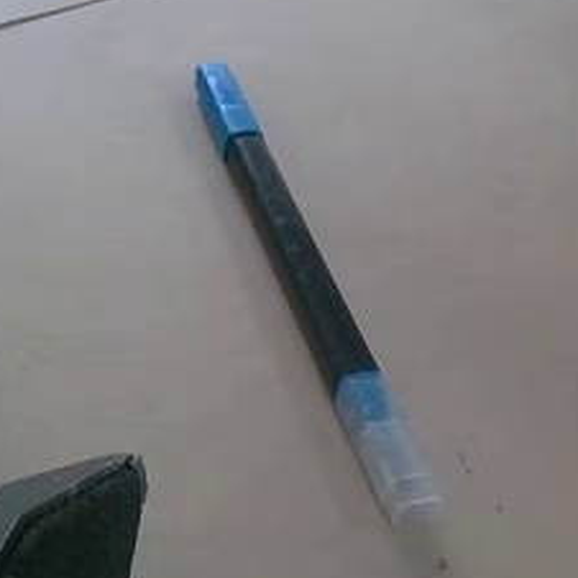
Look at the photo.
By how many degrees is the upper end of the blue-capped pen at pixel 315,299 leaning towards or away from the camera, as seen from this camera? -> away by 42 degrees
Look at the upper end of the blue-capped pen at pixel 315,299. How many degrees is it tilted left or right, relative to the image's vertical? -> left by 25 degrees
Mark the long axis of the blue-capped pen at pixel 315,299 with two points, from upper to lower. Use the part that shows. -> 205,64 and 419,520
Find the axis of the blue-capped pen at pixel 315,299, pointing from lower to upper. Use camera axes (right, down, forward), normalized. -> [-0.31, -0.69, 0.65]
